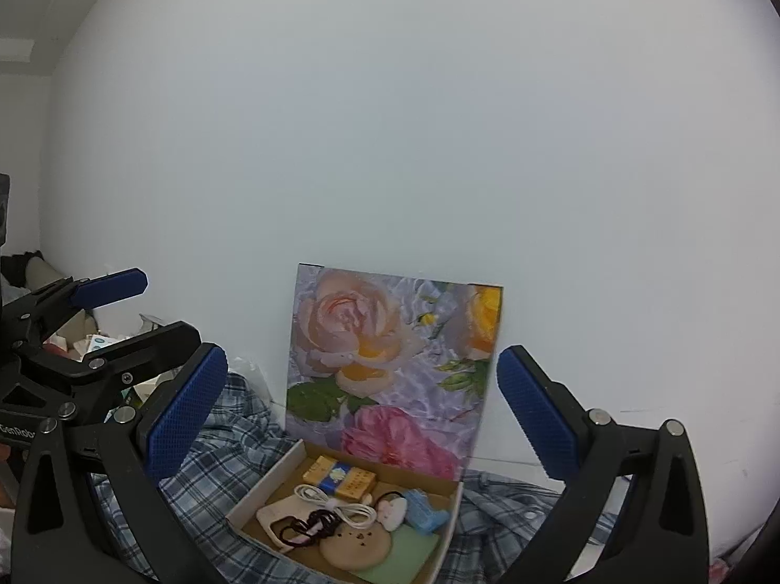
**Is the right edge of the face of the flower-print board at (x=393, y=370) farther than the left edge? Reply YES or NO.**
NO

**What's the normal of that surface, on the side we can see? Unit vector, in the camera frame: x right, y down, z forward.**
(-0.37, 0.02, -0.93)

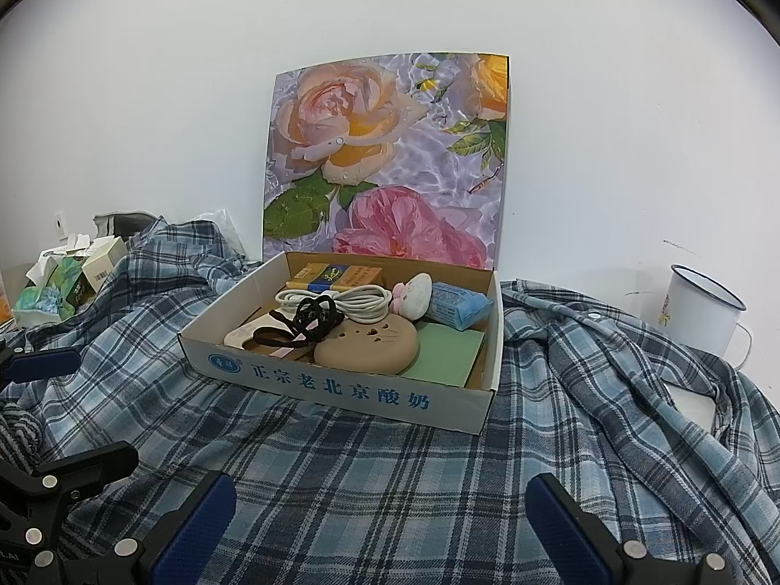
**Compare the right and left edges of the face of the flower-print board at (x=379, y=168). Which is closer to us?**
right

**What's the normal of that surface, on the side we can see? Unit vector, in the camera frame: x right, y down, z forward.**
(-0.33, 0.16, -0.93)

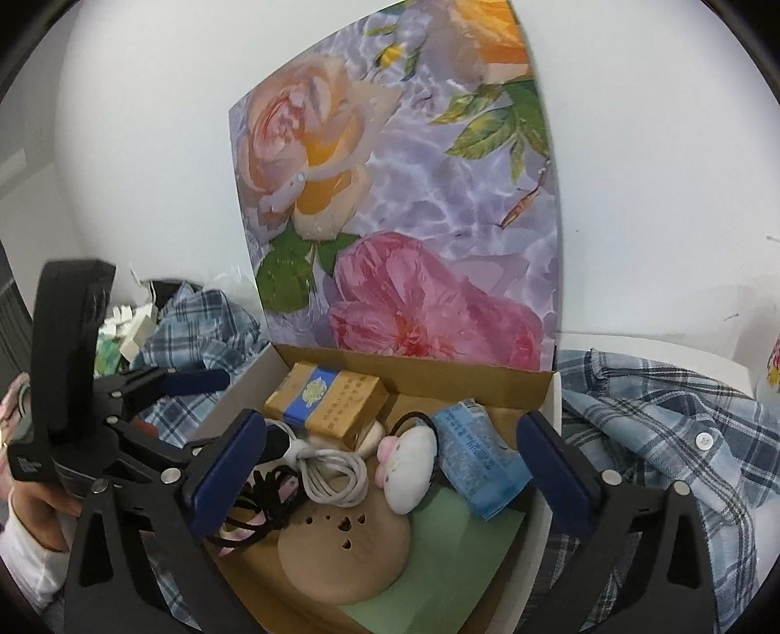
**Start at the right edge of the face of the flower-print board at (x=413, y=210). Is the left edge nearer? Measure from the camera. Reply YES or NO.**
NO

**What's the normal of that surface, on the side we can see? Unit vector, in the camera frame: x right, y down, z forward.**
(-0.53, 0.36, -0.77)

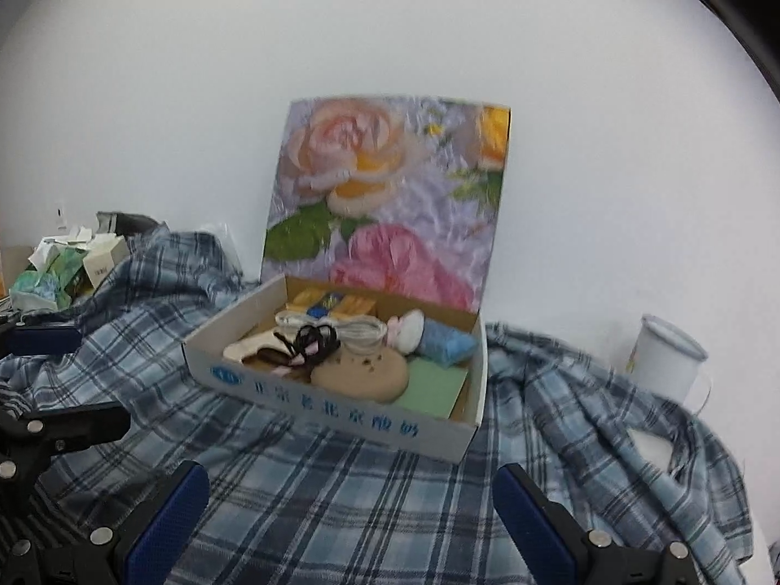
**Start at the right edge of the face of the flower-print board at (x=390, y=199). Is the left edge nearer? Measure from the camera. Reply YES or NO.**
NO

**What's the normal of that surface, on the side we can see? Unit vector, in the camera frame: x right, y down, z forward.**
(-0.27, 0.05, -0.96)

